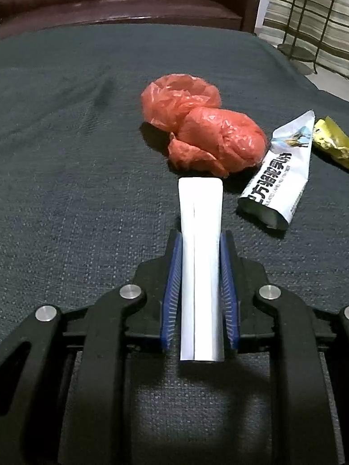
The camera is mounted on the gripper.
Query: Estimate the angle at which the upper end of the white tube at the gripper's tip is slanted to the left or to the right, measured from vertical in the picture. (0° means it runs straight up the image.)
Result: 0°.
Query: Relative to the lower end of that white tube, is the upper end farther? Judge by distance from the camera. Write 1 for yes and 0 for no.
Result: 1
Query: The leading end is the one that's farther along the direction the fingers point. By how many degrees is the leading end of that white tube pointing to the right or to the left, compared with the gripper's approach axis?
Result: 0°.
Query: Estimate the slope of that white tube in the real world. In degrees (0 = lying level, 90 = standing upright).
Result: 1°.
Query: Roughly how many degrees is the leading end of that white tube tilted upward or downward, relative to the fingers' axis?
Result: 32° upward.
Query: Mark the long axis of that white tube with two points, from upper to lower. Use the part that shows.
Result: (x=200, y=177) and (x=201, y=361)
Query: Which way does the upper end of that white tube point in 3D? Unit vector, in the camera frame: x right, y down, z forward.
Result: [0.05, -0.86, 0.50]
